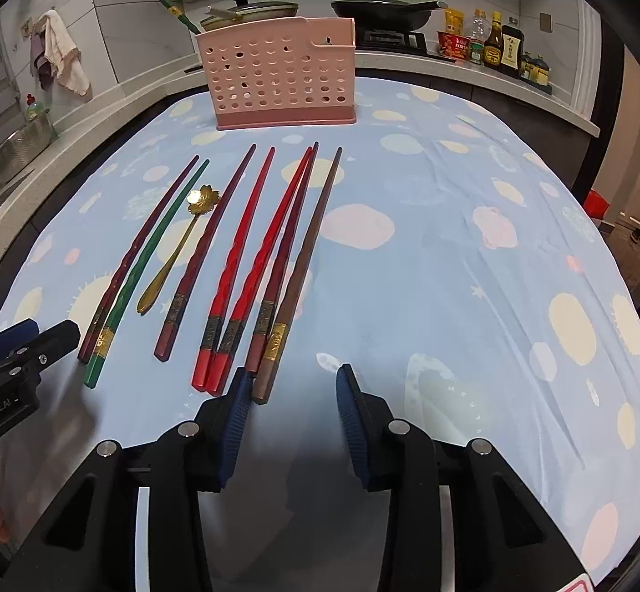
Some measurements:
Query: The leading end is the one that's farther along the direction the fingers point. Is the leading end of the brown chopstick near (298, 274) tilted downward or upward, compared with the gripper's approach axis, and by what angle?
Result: 43° up
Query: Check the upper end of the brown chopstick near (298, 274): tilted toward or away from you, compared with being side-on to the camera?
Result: away
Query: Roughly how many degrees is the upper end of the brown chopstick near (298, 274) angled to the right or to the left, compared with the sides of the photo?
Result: 18° right
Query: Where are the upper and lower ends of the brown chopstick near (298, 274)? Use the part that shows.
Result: (340, 147) and (257, 403)
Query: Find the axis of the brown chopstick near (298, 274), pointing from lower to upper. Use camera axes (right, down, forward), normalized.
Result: [0.20, -0.80, 0.57]
